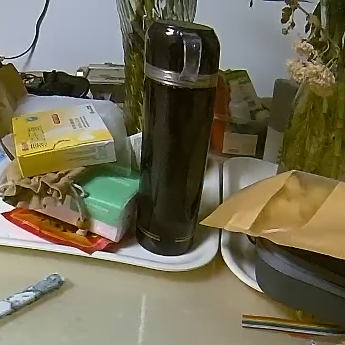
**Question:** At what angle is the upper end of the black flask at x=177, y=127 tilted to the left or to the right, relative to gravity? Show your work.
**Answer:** Ends: upper x=185, y=2; lower x=160, y=255
Axis, lower to upper (right, down, forward): (0.13, -0.84, -0.52)
Up: (0.11, -0.86, -0.49)
Result: right by 1°

